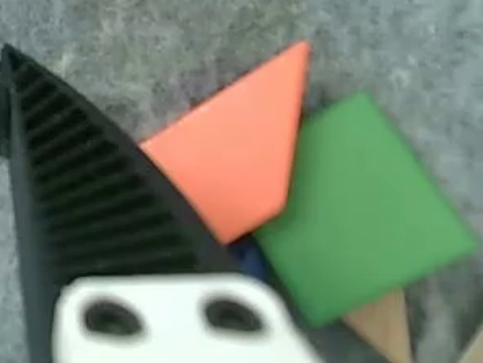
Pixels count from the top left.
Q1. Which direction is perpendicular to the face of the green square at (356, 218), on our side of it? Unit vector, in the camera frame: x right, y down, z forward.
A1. x=0.02, y=-0.07, z=-1.00

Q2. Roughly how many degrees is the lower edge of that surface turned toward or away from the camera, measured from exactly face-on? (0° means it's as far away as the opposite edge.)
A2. toward the camera by 2 degrees

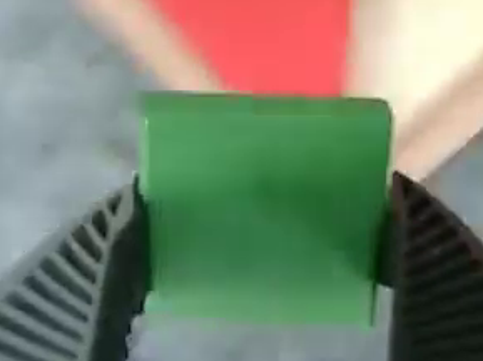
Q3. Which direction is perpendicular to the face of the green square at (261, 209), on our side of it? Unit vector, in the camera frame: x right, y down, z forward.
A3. x=-0.06, y=0.32, z=-0.95

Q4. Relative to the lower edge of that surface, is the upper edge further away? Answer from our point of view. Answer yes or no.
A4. no

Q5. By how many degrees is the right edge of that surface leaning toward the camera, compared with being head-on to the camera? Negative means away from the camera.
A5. 2

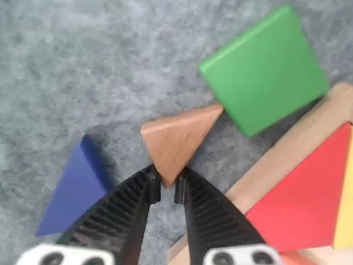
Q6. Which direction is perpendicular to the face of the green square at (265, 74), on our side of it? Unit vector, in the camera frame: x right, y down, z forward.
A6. x=-0.02, y=0.38, z=-0.92

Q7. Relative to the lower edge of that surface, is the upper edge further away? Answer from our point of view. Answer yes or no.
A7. no

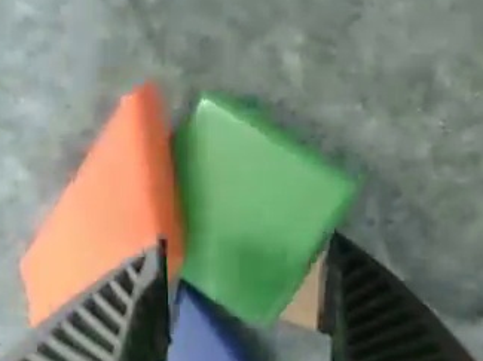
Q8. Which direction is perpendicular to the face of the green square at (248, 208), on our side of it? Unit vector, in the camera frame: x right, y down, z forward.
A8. x=-0.34, y=0.18, z=-0.92

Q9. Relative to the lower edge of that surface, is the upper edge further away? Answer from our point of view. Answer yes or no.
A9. no

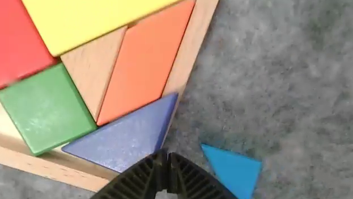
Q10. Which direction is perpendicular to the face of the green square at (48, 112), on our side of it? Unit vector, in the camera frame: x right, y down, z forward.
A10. x=0.03, y=0.13, z=-0.99

